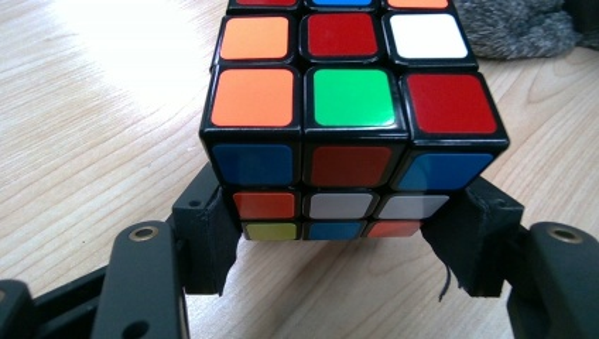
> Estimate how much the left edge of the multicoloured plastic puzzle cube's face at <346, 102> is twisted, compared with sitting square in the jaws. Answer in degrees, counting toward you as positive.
1
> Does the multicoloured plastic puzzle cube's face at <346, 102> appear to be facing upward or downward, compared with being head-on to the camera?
Up.
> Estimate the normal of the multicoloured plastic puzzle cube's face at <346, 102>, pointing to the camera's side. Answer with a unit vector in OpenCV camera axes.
x=0.02, y=-0.41, z=-0.91
